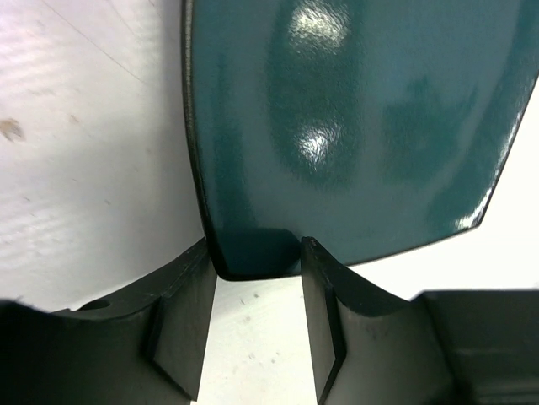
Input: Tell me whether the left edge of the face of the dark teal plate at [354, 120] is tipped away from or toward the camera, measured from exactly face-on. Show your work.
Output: Normal (right, down, forward): x=0.38, y=0.35, z=-0.86
Result: toward
